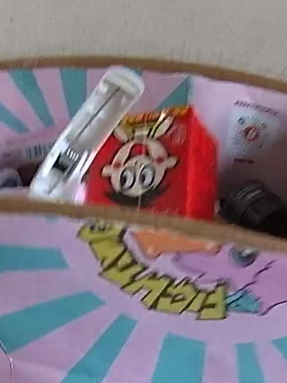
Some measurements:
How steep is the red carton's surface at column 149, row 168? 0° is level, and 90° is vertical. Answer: 37°
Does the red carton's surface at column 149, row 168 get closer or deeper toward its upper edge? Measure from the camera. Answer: Deeper
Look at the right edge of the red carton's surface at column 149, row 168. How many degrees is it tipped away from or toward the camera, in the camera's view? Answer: Toward the camera by 23°
